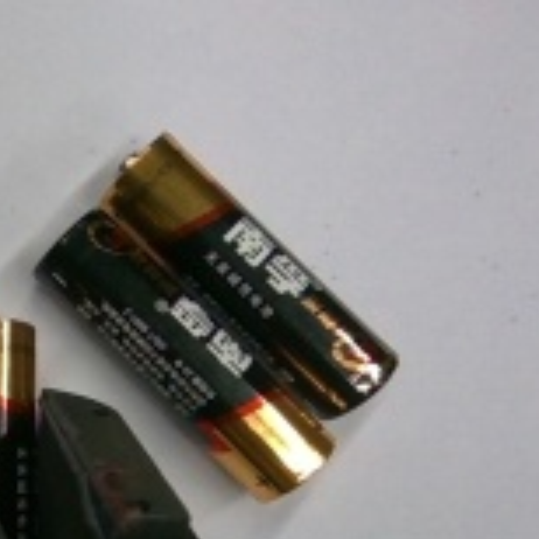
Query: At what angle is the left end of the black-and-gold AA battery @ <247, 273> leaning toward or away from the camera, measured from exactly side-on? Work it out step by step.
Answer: Ends: left <129, 160>; right <371, 395>
Axis, right to left (right, down, forward): (-0.69, -0.72, -0.07)
Result: Toward the camera by 4 deg
